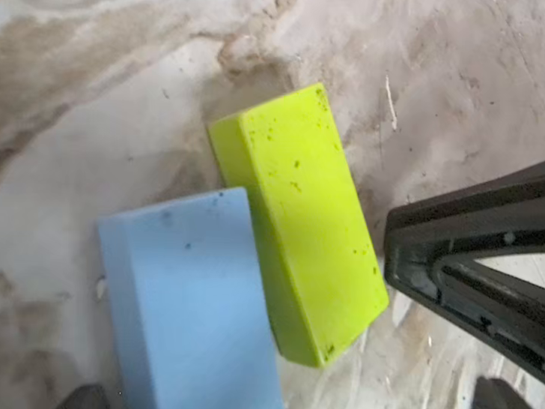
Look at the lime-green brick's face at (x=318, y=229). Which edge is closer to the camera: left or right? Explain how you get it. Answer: Normal (right, down, forward): (0.62, -0.04, -0.78)
Result: Left
